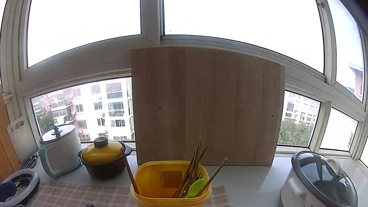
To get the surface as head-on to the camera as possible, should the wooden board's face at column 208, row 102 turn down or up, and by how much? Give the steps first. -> Normal (right, down, forward): [0.07, 0.10, -0.99]
Result: turn it up by 6 degrees
